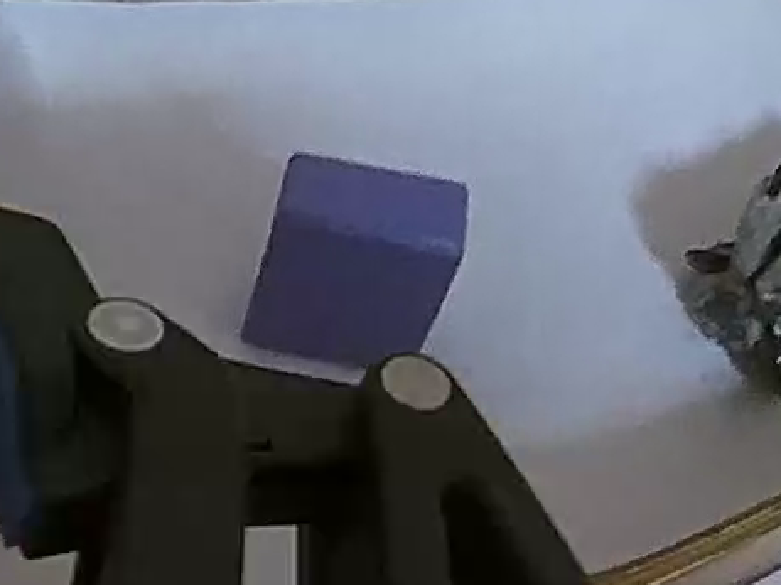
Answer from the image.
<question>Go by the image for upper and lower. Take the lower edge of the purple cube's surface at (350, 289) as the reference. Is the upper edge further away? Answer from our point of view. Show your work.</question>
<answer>Normal (right, down, forward): (-0.08, 0.73, -0.68)
Result: nope</answer>
